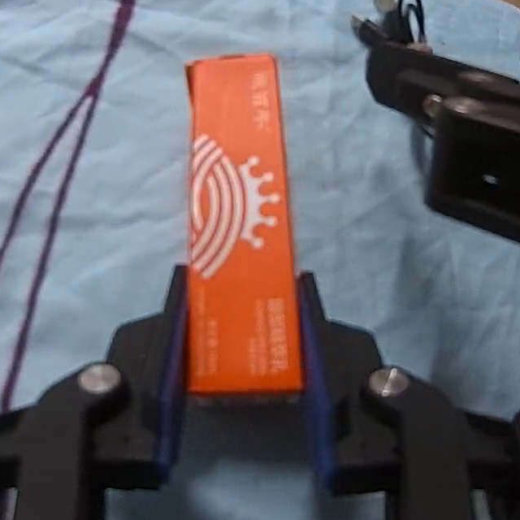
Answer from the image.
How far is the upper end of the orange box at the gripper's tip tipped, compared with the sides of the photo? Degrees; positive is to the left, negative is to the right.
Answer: 1
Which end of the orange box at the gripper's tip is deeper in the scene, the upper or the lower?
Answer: Upper
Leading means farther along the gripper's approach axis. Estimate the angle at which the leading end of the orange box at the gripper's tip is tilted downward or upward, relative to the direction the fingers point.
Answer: Up by 45°
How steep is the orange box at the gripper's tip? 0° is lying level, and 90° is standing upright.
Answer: 3°
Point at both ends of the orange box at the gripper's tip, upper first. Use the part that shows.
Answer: x=239, y=55 and x=243, y=396
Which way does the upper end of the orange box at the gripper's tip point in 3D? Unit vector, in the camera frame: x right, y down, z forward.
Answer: x=-0.03, y=-0.95, z=0.33
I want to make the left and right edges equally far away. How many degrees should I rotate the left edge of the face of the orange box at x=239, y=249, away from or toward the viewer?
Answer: Turn it toward the viewer by 5°
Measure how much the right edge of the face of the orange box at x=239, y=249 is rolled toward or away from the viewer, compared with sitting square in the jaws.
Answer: Toward by 5°
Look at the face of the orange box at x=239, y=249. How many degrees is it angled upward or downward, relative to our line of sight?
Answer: Up by 20°
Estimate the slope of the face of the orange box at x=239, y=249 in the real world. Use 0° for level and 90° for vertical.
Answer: 15°
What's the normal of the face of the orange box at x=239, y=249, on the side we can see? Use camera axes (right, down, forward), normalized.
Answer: x=-0.04, y=-0.32, z=-0.95
